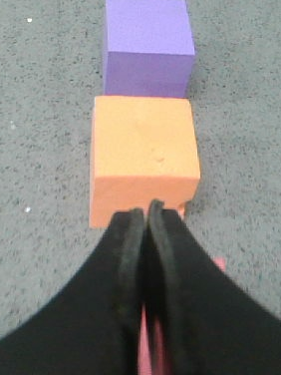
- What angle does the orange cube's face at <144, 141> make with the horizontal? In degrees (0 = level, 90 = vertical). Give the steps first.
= Normal (right, down, forward): [0.10, -0.53, -0.84]
Up: [0.11, -0.52, -0.85]
Result: 1°.
